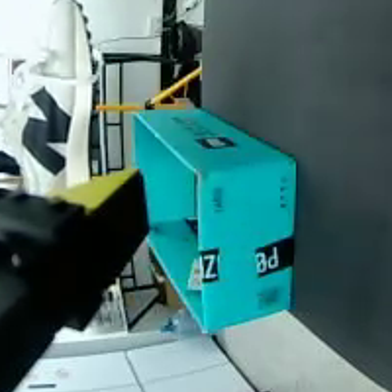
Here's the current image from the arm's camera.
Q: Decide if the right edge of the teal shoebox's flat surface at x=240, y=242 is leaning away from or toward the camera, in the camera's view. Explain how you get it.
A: Normal (right, down, forward): (0.37, 0.36, -0.86)
Result: Away
